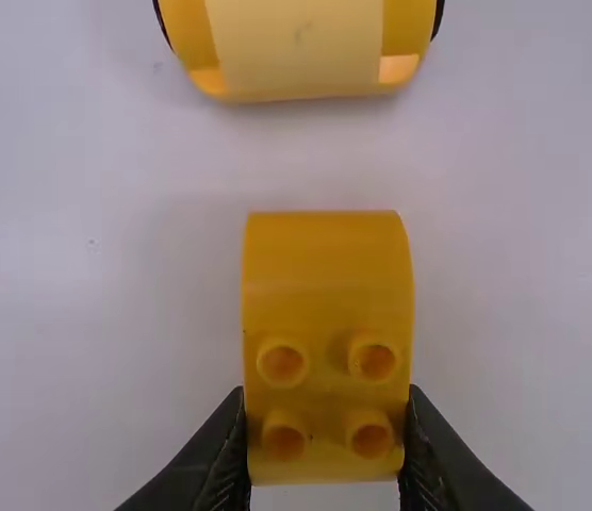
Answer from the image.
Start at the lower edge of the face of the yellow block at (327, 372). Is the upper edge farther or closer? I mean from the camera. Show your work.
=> Normal (right, down, forward): (-0.02, 0.18, -0.98)
Result: closer
